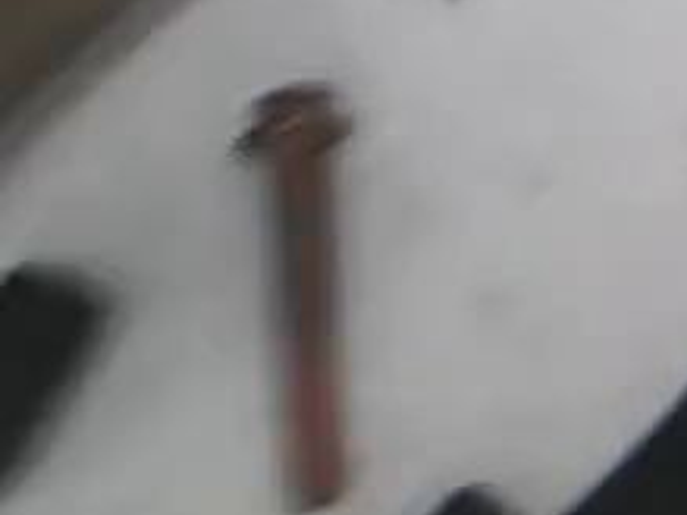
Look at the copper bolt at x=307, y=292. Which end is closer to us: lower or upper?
the lower end

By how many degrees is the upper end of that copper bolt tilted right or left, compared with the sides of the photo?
left by 4°

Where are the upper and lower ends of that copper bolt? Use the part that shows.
x=293, y=86 and x=321, y=508

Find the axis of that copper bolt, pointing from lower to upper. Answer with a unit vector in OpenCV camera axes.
(-0.12, -0.94, 0.33)

